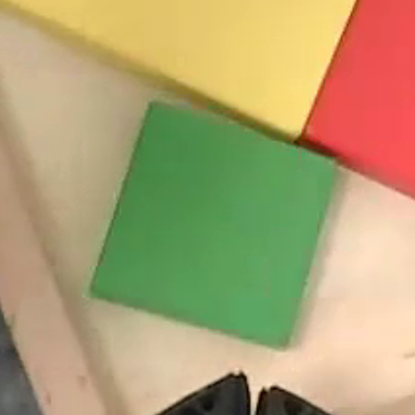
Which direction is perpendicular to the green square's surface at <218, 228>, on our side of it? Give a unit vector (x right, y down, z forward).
[0.09, -0.17, -0.98]
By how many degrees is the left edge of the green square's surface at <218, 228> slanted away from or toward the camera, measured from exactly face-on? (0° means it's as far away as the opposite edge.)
toward by 6 deg
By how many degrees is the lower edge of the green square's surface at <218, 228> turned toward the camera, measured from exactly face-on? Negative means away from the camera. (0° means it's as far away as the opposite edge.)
8
